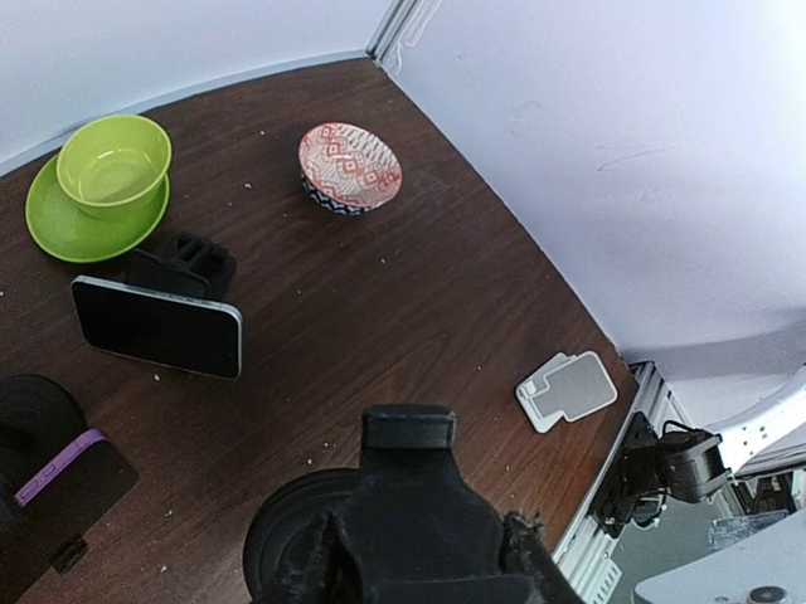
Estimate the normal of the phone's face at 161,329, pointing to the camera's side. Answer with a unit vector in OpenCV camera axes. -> (0.03, 0.59, -0.81)
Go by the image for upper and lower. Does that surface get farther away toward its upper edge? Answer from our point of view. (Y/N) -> N
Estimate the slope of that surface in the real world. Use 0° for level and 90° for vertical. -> 65°
